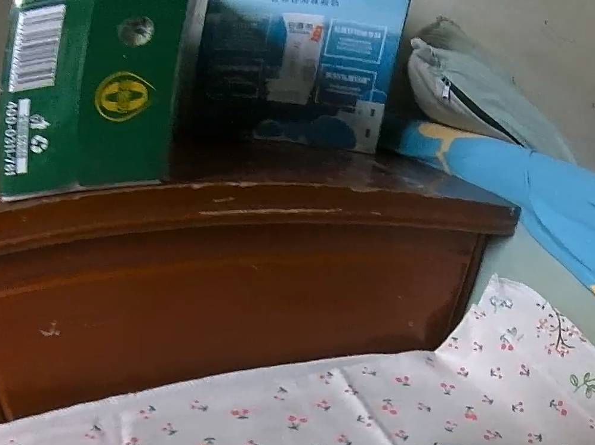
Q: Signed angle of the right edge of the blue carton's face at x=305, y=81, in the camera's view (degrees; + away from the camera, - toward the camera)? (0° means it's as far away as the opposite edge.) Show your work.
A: Normal (right, down, forward): (-0.11, 0.27, -0.96)
Result: -6
